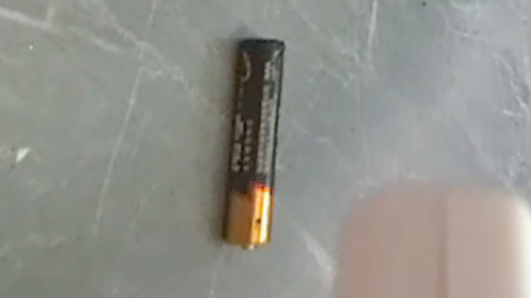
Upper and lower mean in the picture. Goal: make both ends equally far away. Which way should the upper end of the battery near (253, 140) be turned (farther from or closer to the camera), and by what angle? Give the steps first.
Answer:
Ends: upper (261, 38); lower (243, 247)
Axis, lower to upper (right, down, forward): (0.07, -1.00, 0.02)
Result: Turn it 2 degrees closer to the camera.
